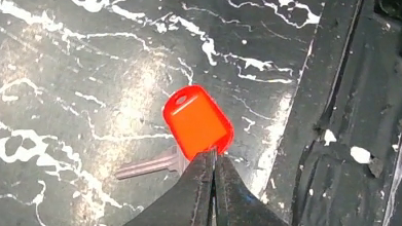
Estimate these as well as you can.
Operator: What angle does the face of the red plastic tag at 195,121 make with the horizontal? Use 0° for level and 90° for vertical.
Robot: 41 deg.
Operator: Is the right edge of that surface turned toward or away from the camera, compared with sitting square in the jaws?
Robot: Toward.
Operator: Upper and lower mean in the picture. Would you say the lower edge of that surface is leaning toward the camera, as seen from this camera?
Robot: Yes.
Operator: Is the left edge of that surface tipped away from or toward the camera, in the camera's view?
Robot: Away.
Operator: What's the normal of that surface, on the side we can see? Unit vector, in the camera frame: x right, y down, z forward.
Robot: x=-0.42, y=-0.64, z=-0.65
